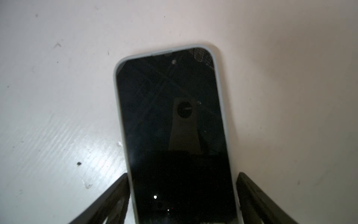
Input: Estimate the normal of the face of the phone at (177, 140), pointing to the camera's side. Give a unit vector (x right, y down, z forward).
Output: [-0.04, 0.00, -1.00]
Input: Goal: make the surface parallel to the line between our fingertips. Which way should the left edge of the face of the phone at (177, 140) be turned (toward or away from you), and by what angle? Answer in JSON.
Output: {"turn": "toward", "degrees": 1}
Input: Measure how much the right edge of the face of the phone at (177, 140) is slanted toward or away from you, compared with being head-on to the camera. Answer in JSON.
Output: {"direction": "toward", "degrees": 3}
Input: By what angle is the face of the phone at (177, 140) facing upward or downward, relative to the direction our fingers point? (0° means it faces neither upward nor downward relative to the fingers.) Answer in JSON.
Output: {"direction": "up", "degrees": 28}
